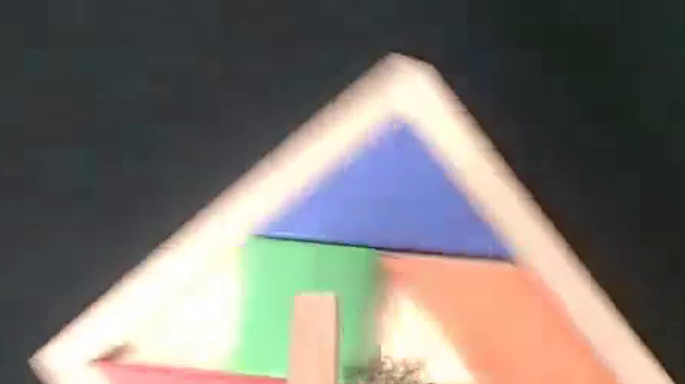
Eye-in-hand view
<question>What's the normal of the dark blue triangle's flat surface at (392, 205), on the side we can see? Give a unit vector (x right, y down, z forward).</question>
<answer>[-0.05, -0.19, -0.98]</answer>
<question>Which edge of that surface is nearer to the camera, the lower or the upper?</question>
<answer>The lower edge.</answer>
